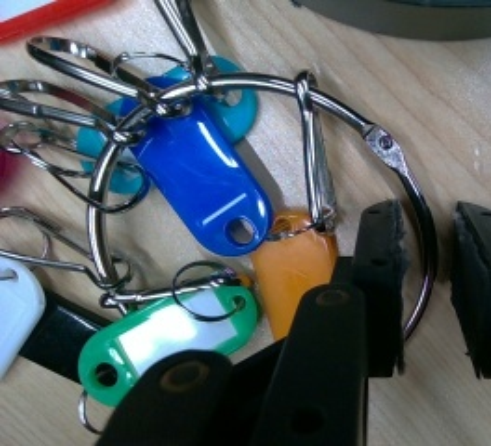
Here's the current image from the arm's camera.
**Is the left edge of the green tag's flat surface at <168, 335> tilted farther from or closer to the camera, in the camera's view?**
Farther from the camera.

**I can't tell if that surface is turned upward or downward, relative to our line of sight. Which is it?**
Downward.

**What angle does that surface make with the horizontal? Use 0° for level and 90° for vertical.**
6°.

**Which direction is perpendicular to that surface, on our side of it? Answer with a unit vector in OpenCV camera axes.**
x=-0.30, y=0.13, z=-0.94

